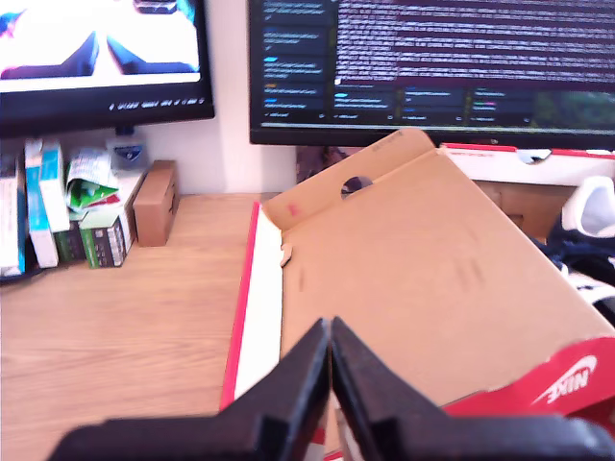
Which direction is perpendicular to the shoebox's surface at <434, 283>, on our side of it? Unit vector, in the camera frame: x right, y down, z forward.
(-0.51, -0.72, -0.46)
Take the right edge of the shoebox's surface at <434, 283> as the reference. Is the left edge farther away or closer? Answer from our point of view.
Farther away.
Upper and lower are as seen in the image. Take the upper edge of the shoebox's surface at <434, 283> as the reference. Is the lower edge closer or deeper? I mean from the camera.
Closer.
